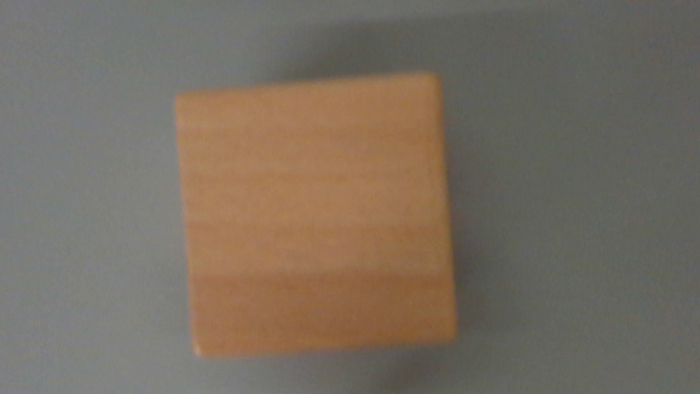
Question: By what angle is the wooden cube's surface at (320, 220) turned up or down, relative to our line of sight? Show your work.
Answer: Normal (right, down, forward): (-0.01, -0.04, -1.00)
Result: 0°

